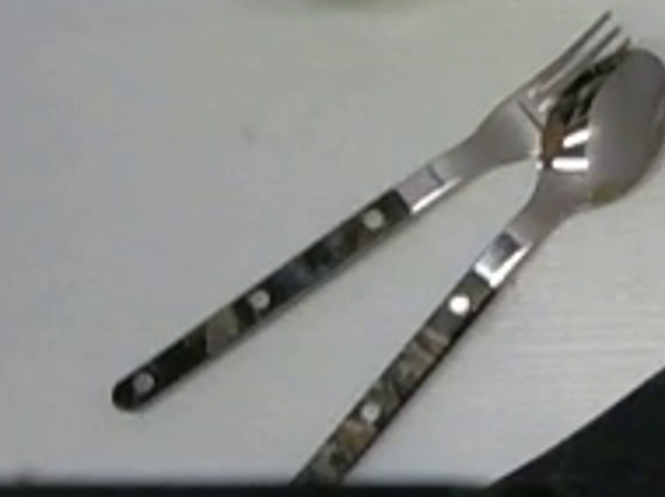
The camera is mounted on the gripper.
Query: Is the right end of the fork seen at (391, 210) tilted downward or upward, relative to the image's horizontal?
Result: Up.
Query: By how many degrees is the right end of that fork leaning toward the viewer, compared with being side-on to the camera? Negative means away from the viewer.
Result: 5
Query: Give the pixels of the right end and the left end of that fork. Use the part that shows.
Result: (628, 39) and (119, 407)
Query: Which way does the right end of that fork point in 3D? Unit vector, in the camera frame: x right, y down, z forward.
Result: x=0.79, y=-0.60, z=-0.12
